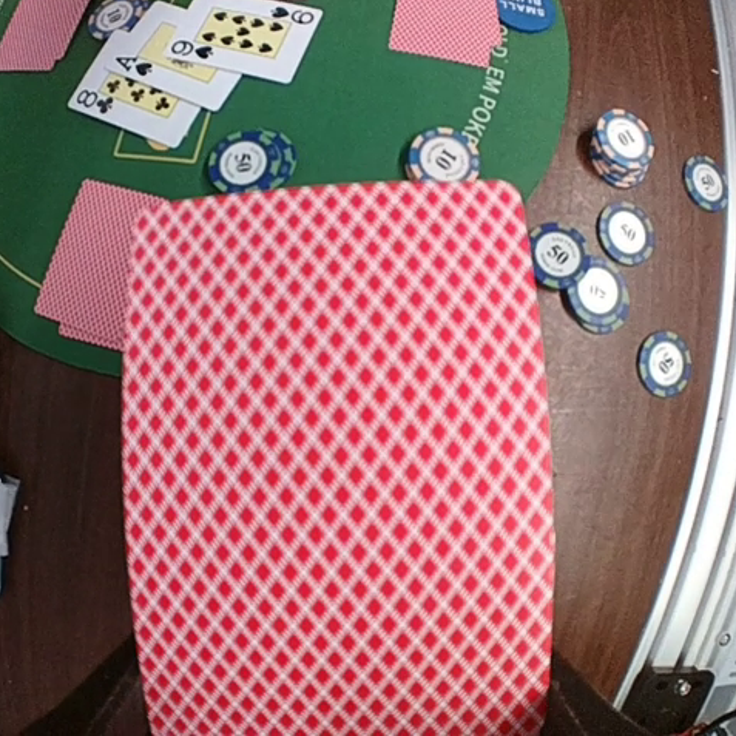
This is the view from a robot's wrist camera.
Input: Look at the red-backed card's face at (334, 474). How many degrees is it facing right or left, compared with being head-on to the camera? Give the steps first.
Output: Normal (right, down, forward): x=-0.01, y=-0.10, z=-0.99
Result: Left by 4°.
